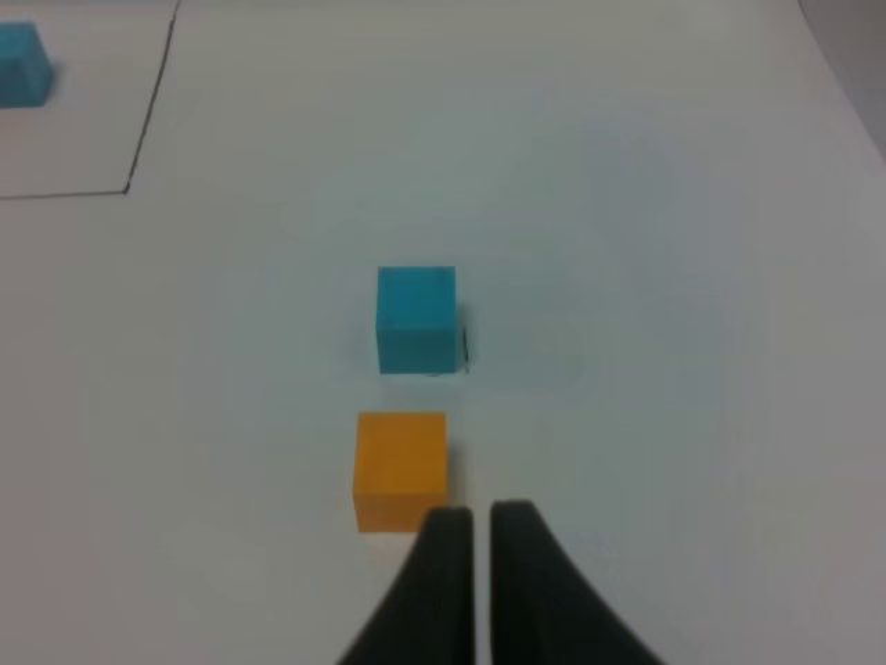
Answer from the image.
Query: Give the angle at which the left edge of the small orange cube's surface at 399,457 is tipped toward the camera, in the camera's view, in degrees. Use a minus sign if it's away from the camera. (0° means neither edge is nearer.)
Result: -6
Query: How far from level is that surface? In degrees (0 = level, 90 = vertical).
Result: 4 degrees
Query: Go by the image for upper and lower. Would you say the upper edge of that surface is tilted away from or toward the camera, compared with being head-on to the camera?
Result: away
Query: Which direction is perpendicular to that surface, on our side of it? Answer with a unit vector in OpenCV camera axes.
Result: x=-0.05, y=-0.59, z=-0.81
